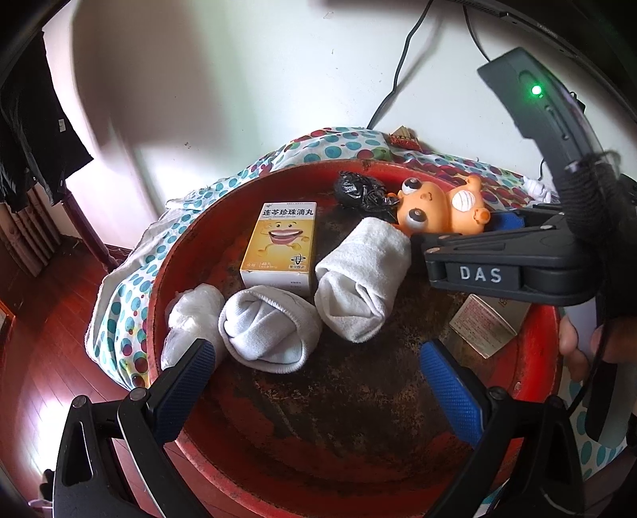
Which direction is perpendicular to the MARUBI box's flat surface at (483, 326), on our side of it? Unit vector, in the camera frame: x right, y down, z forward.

(-0.80, 0.44, -0.42)

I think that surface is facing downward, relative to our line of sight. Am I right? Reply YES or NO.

YES

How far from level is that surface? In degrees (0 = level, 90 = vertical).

88°

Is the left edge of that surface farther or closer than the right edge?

Farther

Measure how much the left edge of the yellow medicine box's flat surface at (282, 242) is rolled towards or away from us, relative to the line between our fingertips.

Away by 3°

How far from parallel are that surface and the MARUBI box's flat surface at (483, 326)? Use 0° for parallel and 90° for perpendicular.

88°

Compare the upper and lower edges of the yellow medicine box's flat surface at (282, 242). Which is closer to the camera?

Lower

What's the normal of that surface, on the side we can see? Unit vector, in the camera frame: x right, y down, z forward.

(-0.03, -0.67, -0.74)

